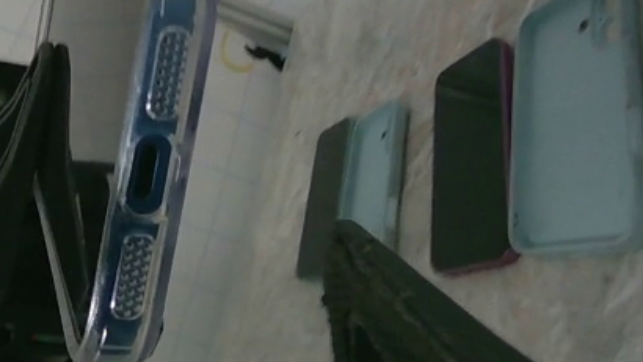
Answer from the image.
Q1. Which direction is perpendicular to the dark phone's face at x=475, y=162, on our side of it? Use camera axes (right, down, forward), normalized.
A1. x=-0.87, y=-0.29, z=-0.39

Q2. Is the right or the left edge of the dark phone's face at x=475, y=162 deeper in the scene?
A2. The left edge.

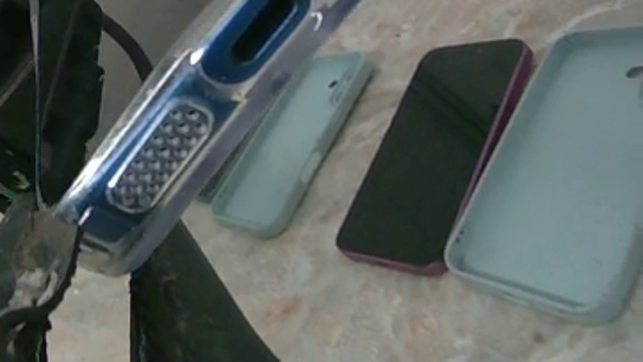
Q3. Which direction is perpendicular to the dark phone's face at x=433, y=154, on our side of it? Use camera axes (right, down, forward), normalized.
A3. x=-0.59, y=-0.56, z=-0.58

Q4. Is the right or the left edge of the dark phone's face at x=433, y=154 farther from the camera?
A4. The left edge.

